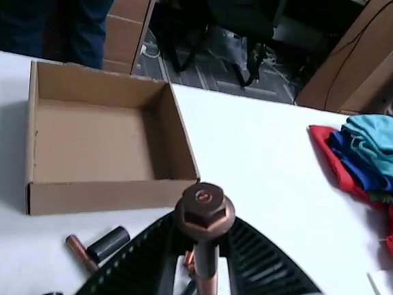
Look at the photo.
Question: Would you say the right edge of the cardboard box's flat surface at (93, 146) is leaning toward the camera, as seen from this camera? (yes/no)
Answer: no

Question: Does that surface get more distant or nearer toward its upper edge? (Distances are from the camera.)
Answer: more distant

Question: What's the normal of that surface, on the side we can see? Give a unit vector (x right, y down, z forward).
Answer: [0.35, -0.64, -0.69]

